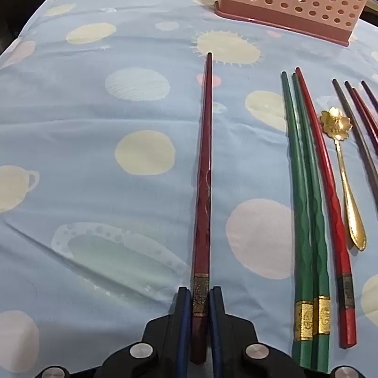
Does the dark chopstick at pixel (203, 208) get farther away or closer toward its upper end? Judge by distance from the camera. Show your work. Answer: Ends: upper (208, 53); lower (197, 364)
Axis, lower to upper (right, down, forward): x=0.06, y=-0.81, z=0.58
Result: Farther away
